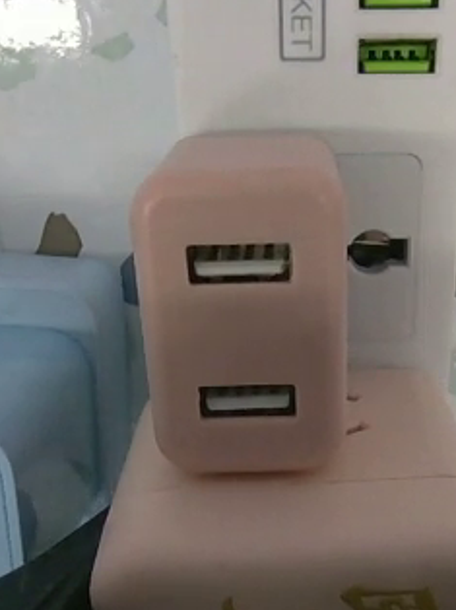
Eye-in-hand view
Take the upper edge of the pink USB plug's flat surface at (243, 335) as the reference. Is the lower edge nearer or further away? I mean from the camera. further away
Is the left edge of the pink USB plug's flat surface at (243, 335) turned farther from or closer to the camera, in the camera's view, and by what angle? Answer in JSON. {"direction": "none", "degrees": 0}
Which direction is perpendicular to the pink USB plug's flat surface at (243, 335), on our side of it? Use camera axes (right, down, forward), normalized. (-0.03, 0.27, -0.96)
